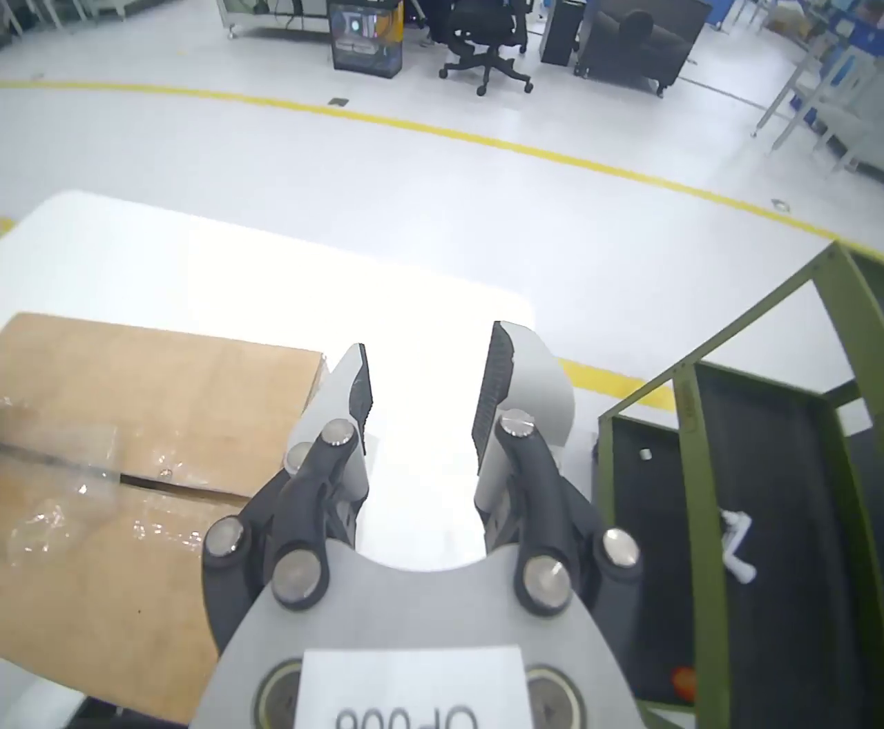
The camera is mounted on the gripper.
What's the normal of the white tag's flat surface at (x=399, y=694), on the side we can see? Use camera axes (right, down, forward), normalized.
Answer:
[0.02, -0.84, -0.54]
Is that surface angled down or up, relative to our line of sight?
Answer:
up
